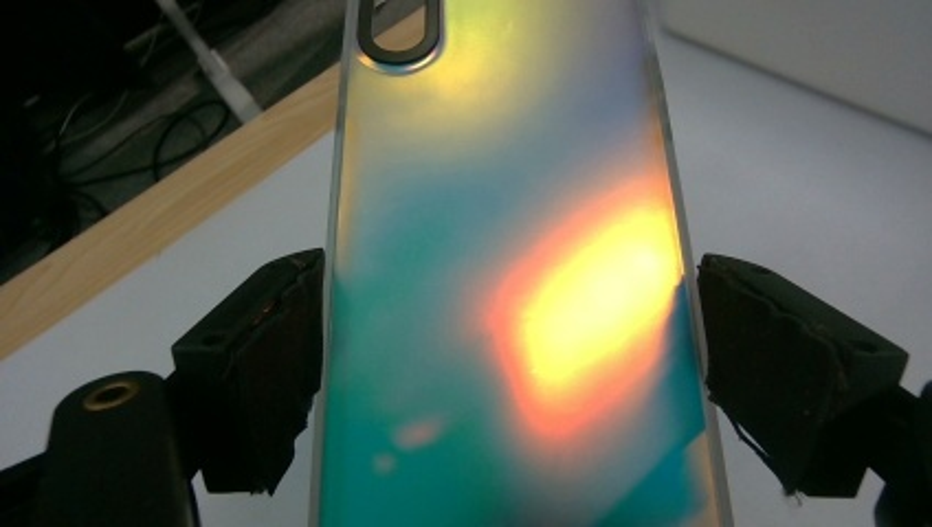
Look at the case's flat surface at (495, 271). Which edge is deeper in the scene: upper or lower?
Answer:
upper
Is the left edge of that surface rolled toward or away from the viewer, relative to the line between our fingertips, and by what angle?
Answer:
0 degrees
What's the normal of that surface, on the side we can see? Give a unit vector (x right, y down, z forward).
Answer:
[0.00, -0.24, -0.97]
